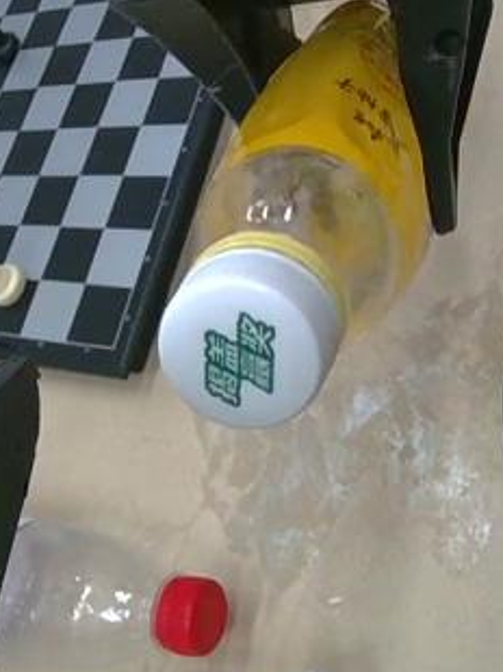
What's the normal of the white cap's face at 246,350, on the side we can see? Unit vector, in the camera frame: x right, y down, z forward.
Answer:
(-0.26, 0.47, -0.85)
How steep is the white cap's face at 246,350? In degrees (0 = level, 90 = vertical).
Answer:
50°
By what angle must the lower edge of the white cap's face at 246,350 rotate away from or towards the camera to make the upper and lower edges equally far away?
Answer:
turn it 30° towards the camera
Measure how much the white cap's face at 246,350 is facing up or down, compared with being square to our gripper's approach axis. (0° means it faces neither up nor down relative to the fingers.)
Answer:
26° up
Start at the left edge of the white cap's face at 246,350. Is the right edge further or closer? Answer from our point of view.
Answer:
closer
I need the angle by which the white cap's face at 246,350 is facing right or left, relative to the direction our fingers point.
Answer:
13° left
